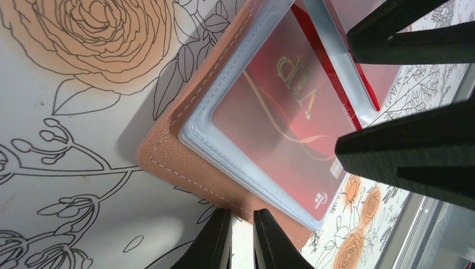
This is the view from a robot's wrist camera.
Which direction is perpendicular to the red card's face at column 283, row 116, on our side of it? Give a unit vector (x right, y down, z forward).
x=0.56, y=0.15, z=-0.81
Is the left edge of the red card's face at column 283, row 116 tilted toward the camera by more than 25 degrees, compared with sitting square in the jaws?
Yes
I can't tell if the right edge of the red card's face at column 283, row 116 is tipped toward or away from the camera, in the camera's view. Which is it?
Away from the camera
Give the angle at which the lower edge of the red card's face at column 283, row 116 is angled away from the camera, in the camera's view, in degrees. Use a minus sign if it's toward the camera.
8
